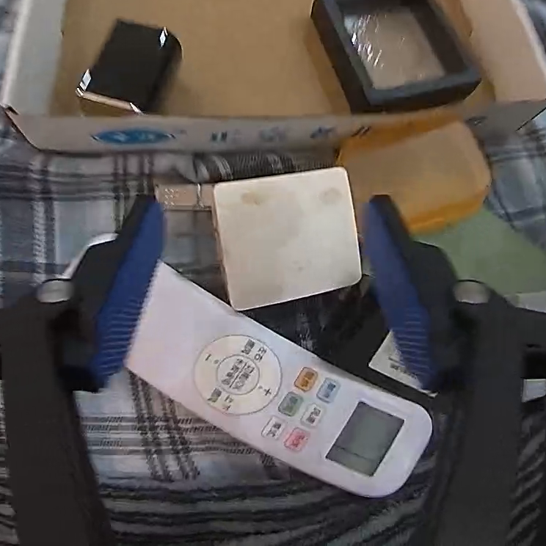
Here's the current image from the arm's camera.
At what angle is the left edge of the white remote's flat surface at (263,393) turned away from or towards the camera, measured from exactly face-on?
3° towards
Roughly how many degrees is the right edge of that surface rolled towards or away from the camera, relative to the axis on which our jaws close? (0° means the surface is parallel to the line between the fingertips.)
2° away
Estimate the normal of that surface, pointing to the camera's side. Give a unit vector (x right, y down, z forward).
(0.08, -0.17, -0.98)
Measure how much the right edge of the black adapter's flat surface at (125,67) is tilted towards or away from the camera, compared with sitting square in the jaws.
8° away
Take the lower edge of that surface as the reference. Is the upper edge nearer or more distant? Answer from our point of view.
more distant
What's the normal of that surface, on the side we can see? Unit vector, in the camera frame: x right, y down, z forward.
(0.18, -0.17, -0.97)
